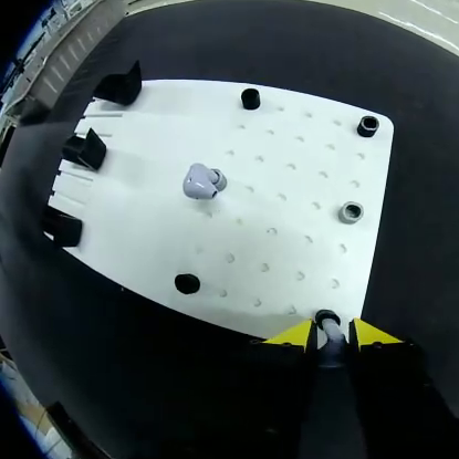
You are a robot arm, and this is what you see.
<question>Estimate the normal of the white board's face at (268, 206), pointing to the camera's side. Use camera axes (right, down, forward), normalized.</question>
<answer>x=-0.26, y=-0.16, z=-0.95</answer>
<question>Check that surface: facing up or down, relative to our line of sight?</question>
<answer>up</answer>
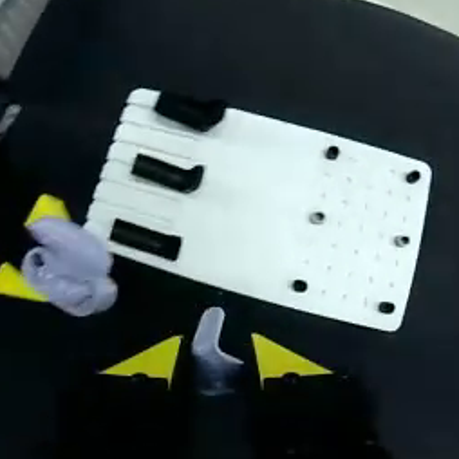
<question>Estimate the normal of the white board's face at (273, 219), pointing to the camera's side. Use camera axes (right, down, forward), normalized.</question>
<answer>x=-0.06, y=-0.13, z=-0.99</answer>
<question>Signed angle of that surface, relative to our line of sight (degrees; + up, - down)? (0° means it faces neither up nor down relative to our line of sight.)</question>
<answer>9</answer>
